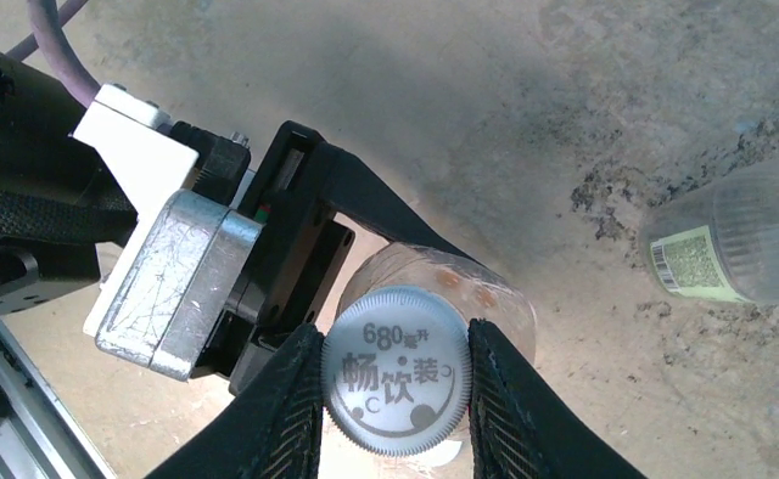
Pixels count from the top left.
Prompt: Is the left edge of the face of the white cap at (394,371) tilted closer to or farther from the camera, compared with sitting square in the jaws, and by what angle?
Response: Farther by 1°.

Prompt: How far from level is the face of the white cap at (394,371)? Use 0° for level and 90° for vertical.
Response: 9°.

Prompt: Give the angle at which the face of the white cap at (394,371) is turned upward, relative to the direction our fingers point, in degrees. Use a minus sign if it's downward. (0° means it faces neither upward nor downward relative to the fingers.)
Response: 37

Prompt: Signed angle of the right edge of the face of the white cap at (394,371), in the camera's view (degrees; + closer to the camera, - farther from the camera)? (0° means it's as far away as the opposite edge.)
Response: 2

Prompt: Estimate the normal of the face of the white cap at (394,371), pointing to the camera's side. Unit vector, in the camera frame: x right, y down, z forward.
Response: (-0.04, -0.05, -1.00)

